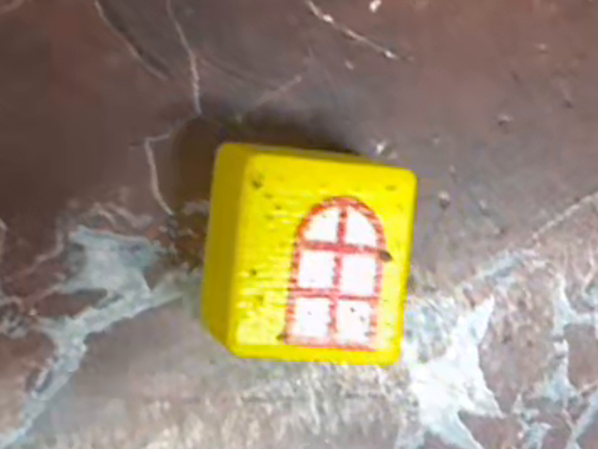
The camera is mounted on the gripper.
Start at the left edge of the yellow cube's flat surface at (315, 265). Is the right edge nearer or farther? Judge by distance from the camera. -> Farther
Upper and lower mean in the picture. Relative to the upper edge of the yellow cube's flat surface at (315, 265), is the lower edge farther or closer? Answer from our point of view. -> Farther
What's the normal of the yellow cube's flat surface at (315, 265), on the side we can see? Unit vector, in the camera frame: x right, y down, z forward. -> x=0.31, y=0.15, z=-0.94
